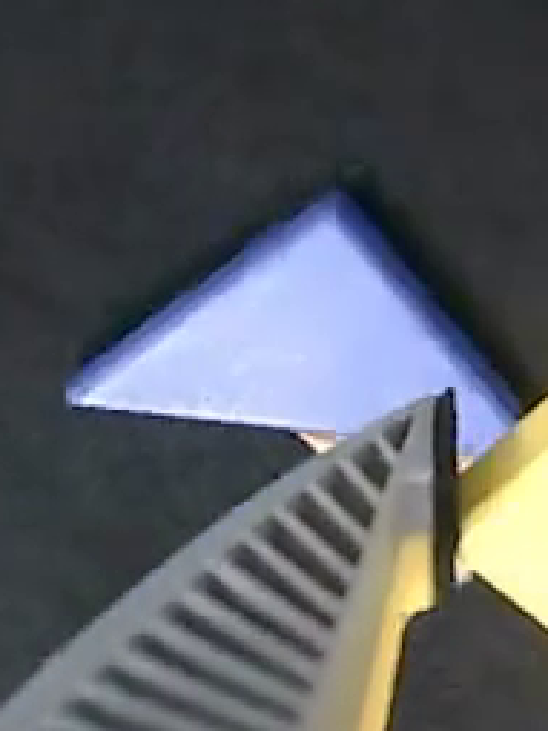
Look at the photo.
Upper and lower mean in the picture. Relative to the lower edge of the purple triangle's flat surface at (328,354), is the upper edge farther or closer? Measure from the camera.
Closer
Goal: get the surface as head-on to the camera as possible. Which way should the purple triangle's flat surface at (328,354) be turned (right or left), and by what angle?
Turn it 3° right
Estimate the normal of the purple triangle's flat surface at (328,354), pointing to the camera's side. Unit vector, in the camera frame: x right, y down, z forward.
(-0.08, 0.56, -0.83)
